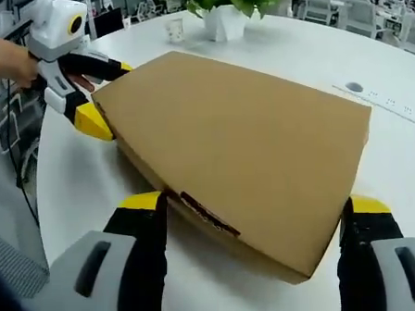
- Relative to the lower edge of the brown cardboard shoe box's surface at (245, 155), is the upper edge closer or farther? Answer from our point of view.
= Farther.
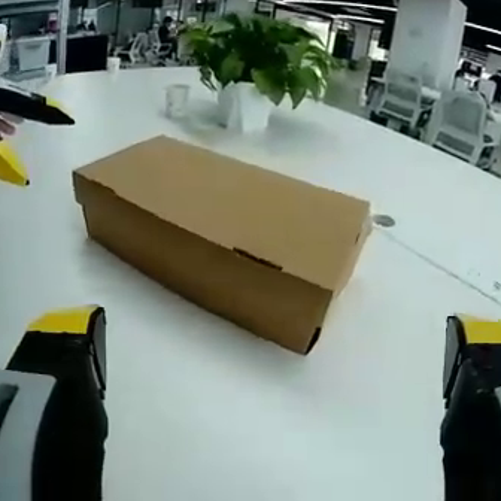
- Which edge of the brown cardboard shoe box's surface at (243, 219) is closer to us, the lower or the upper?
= Lower.
